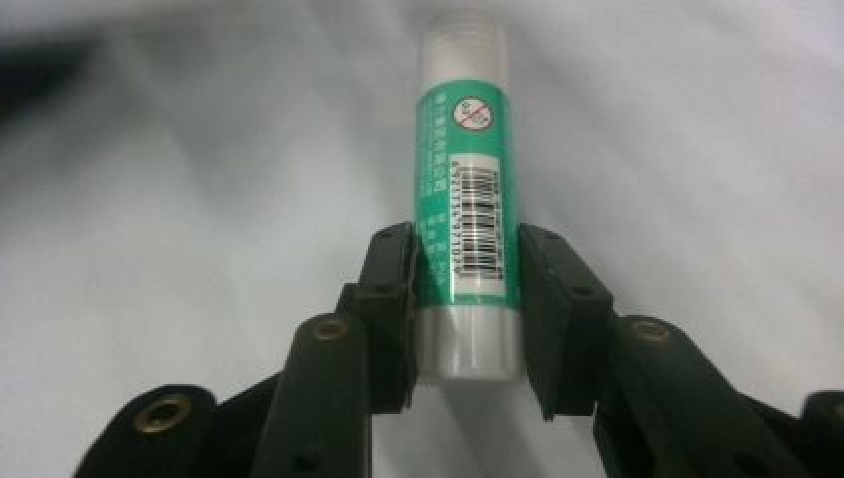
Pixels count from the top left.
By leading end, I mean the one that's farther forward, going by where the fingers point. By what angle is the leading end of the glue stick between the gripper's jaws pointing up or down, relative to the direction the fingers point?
52° up
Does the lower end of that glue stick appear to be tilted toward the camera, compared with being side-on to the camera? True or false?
True
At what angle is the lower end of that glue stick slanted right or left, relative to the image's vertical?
1° right
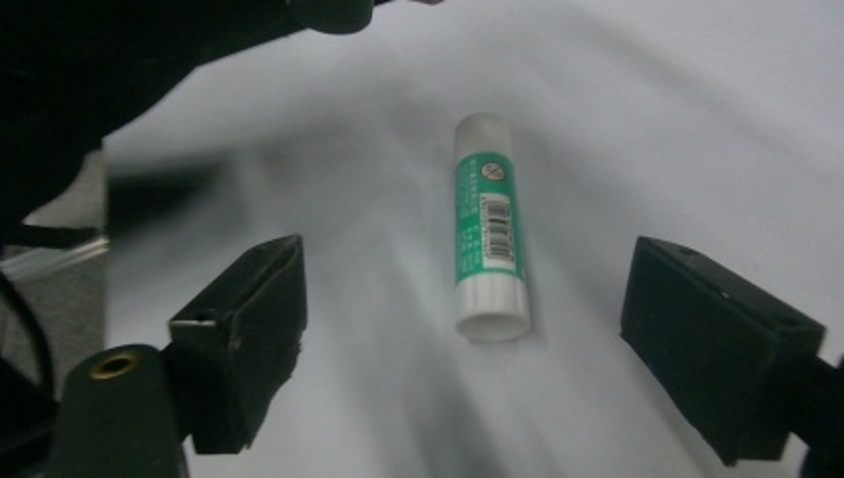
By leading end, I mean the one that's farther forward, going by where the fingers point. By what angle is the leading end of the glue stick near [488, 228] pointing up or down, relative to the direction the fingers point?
38° up
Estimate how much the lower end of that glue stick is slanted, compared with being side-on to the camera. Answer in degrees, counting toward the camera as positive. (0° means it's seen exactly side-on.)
38
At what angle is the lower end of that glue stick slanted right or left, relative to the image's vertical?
5° right
